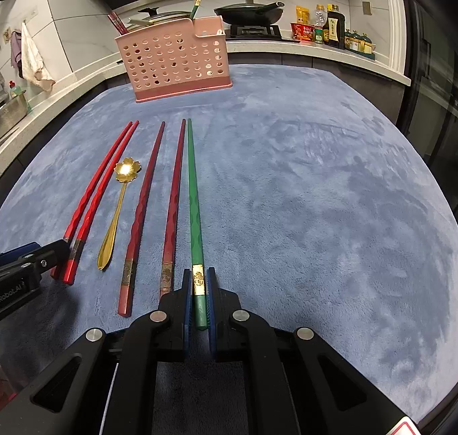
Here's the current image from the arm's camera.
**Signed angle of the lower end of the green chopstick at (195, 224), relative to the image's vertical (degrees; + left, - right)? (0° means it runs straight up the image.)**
-4

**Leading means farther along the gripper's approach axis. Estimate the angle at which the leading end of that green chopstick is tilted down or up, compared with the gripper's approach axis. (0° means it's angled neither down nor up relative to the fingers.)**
up by 39°

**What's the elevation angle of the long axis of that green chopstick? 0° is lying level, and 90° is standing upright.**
1°

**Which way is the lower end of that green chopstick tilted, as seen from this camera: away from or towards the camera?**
towards

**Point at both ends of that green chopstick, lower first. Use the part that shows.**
(202, 330) and (189, 119)

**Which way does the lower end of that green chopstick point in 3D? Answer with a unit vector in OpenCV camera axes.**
[0.15, 0.79, -0.60]

